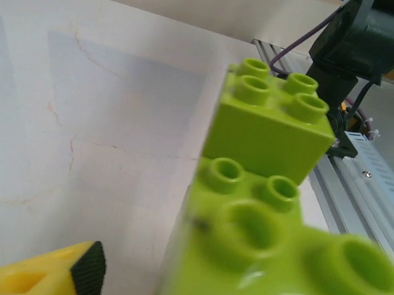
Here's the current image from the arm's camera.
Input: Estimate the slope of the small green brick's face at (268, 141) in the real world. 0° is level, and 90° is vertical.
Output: 83°
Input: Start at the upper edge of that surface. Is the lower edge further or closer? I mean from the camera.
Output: further
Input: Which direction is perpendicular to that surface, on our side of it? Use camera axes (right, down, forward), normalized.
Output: [-0.08, 0.51, -0.86]
